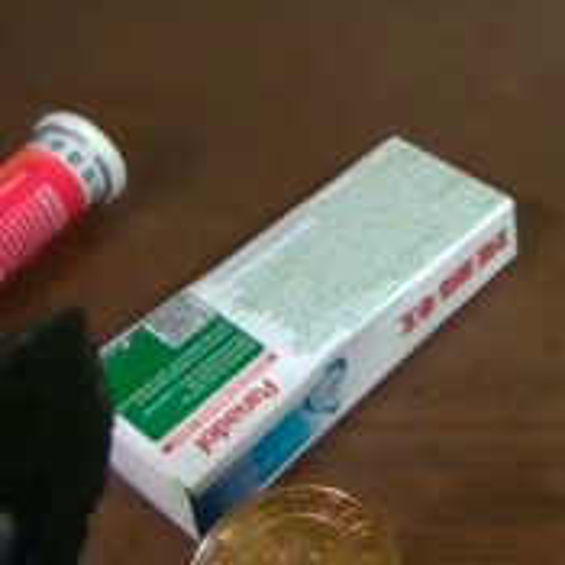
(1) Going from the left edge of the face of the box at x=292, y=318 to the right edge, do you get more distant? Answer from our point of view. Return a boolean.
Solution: False
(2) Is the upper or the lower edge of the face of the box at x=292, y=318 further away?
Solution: Upper.
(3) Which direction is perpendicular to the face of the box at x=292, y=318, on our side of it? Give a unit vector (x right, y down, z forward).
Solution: x=-0.14, y=-0.68, z=-0.72
